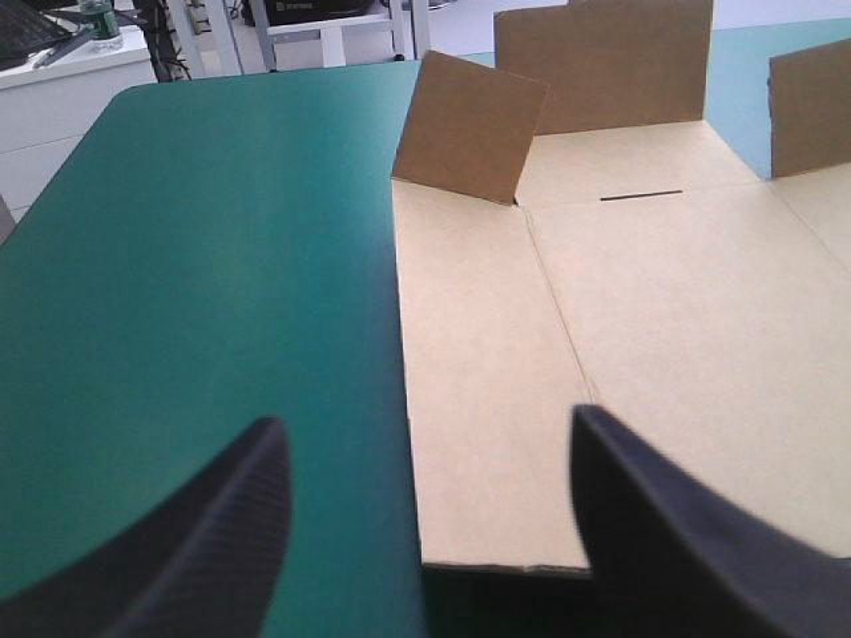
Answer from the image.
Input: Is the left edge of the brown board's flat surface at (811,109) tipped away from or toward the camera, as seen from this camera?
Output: toward
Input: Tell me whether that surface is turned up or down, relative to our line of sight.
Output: down
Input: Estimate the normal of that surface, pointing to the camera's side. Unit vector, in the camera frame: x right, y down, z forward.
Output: (0.15, 0.41, -0.90)
